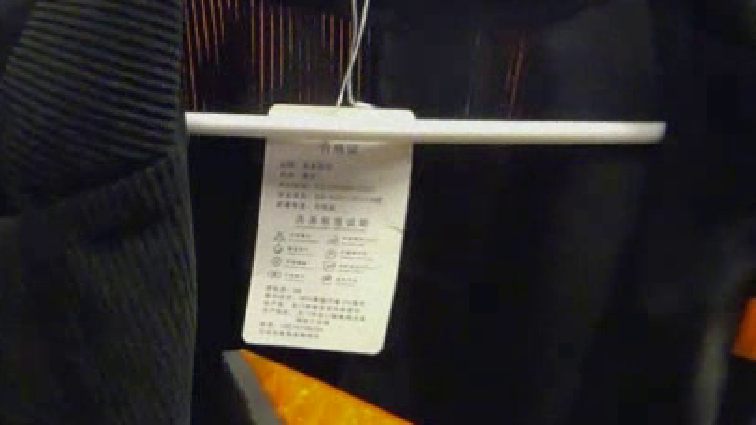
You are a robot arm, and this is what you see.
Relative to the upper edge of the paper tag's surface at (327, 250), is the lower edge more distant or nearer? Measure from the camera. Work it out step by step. Normal (right, down, forward): (0.11, 0.15, -0.98)
Result: more distant
